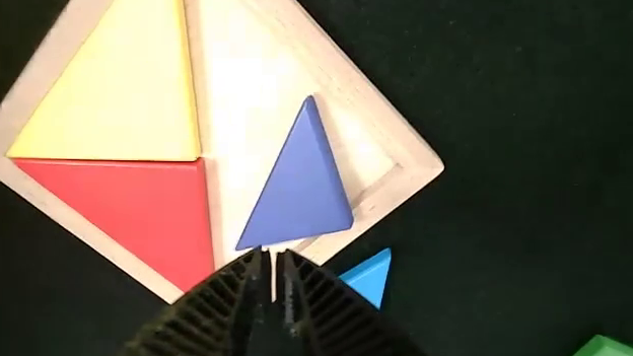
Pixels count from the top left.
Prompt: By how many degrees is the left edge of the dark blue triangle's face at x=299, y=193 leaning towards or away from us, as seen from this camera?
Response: away from us by 6 deg

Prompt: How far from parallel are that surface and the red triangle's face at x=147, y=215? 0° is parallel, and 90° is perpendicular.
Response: 3 deg

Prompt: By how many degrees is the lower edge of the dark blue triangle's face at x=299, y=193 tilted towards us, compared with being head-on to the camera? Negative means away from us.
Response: -28

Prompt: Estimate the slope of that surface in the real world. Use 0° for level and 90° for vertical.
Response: 3 deg

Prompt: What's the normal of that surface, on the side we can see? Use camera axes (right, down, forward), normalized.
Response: x=-0.06, y=0.43, z=-0.90

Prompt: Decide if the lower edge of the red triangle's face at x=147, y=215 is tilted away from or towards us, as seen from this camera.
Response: away from us

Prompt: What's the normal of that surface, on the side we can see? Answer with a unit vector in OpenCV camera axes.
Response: x=-0.01, y=0.43, z=-0.90

